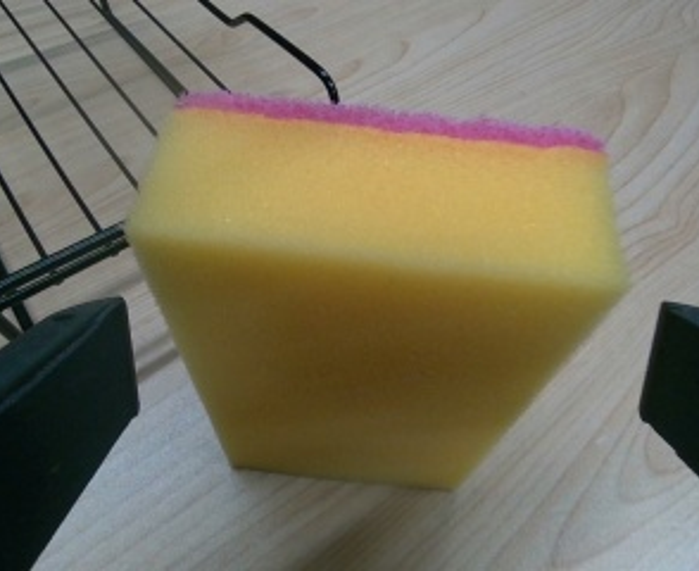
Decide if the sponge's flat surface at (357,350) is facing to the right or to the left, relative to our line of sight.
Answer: To the left
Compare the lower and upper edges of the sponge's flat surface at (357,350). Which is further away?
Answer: The lower edge
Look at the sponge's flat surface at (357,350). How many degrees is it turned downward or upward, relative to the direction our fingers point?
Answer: Downward by 37°
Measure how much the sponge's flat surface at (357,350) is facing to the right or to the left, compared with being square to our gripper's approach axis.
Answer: To the left by 7°
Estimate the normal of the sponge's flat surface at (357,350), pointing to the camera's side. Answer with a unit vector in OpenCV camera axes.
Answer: (-0.09, 0.81, -0.58)
